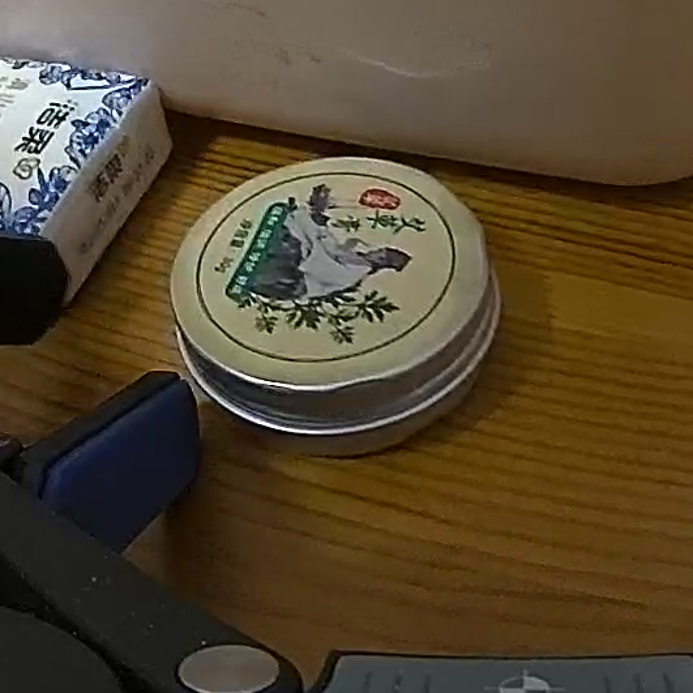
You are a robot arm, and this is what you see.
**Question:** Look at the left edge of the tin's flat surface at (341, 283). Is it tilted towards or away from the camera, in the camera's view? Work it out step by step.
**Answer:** Normal (right, down, forward): [-0.12, -0.62, -0.78]
Result: away

